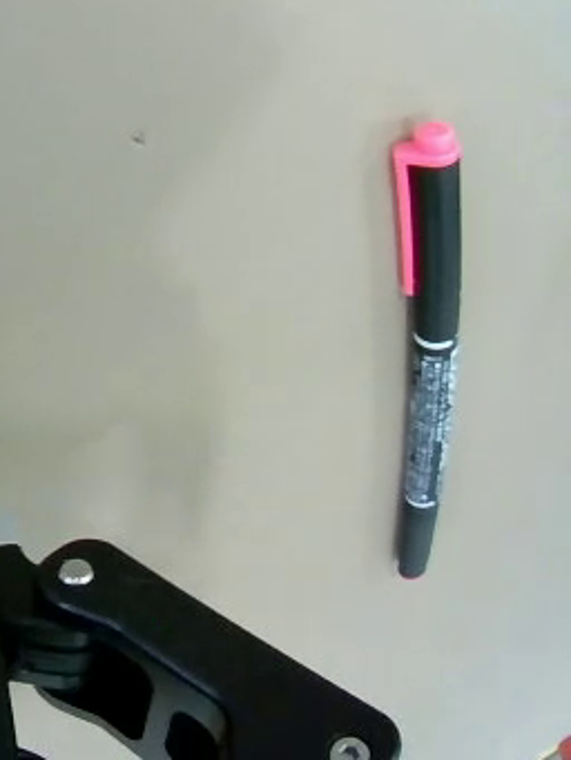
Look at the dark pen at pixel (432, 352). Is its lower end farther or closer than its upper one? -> farther
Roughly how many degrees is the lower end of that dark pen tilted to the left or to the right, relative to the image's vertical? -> 2 degrees left
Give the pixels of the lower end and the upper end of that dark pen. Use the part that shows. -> (412, 578) and (424, 125)
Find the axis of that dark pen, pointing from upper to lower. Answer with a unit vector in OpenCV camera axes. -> [0.09, 0.76, 0.64]
